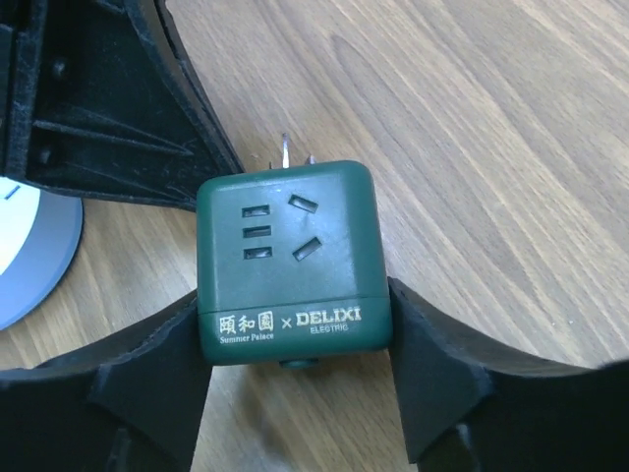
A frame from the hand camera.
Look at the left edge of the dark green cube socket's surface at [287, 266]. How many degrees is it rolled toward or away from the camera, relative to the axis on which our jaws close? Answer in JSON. {"direction": "away", "degrees": 3}
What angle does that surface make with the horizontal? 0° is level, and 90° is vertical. 4 degrees
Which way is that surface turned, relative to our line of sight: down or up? Up
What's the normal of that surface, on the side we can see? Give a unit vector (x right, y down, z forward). x=-0.07, y=-0.28, z=-0.96
